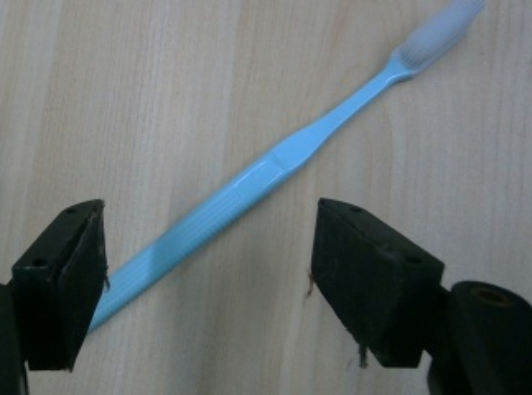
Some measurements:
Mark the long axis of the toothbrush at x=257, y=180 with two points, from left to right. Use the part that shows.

x=82, y=319 and x=484, y=1

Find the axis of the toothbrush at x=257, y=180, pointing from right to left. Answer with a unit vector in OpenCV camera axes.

x=-0.77, y=0.62, z=-0.13

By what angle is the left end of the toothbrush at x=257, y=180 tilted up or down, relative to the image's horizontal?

down by 38 degrees

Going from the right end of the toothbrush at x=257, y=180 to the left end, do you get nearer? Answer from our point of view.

yes

